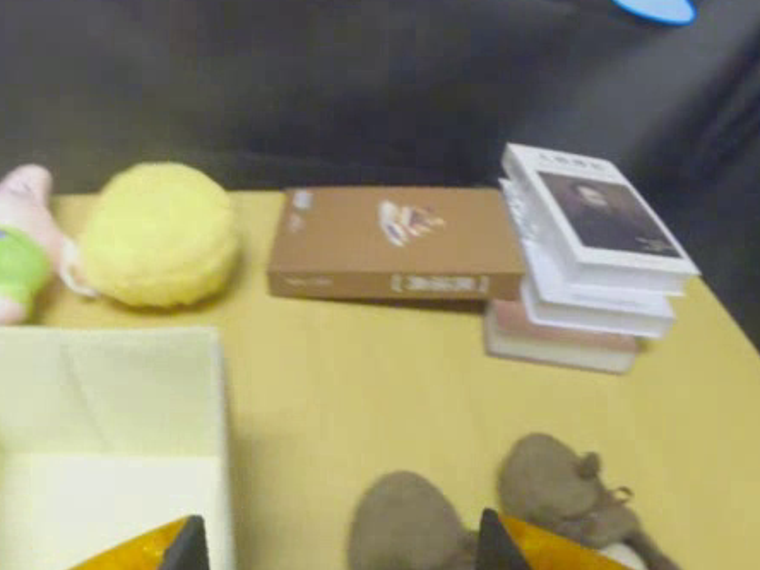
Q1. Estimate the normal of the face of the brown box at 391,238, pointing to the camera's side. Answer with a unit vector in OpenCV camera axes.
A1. x=0.02, y=-0.76, z=-0.65

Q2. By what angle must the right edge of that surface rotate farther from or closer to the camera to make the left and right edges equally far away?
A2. turn it closer to the camera by 3°

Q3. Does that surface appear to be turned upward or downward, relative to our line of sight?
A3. up

